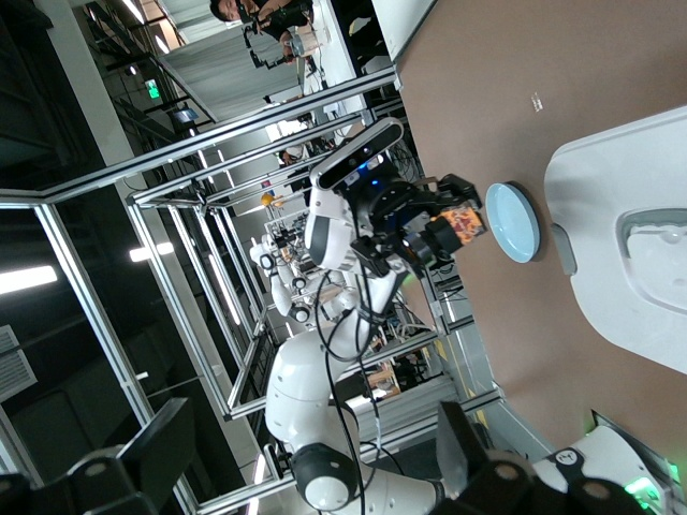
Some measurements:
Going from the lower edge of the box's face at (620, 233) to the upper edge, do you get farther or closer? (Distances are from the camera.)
Closer

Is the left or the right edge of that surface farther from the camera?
The left edge

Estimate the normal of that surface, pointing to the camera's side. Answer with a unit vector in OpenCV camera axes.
x=-0.93, y=0.35, z=-0.08

